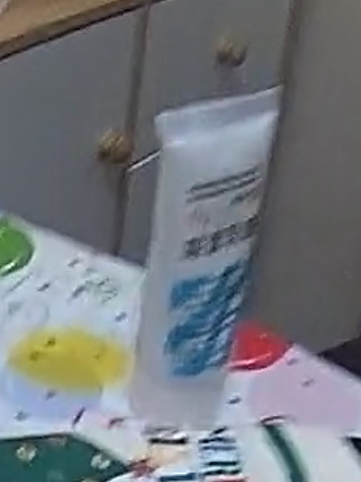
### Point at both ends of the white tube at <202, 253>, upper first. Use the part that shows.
<231, 79> and <170, 428>

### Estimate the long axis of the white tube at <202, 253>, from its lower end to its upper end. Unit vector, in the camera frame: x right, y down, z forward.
[0.16, -0.92, -0.36]

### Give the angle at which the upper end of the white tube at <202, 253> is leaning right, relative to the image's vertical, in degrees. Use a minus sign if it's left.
10

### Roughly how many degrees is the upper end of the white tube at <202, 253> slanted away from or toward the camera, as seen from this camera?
toward by 22°

